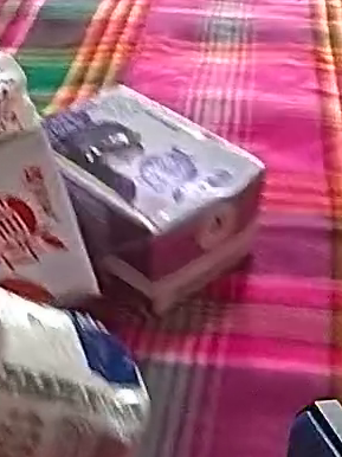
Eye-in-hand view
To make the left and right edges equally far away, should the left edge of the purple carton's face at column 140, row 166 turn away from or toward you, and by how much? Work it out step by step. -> Normal (right, down, forward): [0.07, -0.77, -0.63]
Result: Turn it 4 degrees away from me
